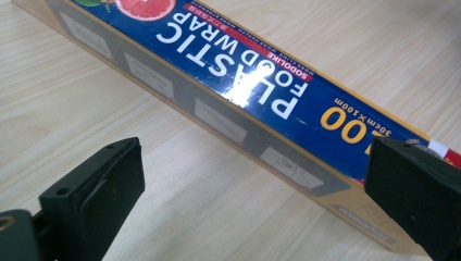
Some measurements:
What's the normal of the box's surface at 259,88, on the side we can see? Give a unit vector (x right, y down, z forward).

(0.12, -0.32, -0.94)

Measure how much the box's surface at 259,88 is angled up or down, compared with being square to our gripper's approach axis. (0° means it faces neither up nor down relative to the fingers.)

36° up

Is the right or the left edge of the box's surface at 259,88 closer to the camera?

left

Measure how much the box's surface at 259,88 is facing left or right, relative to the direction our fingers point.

8° right

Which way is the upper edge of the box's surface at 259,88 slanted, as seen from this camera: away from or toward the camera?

away

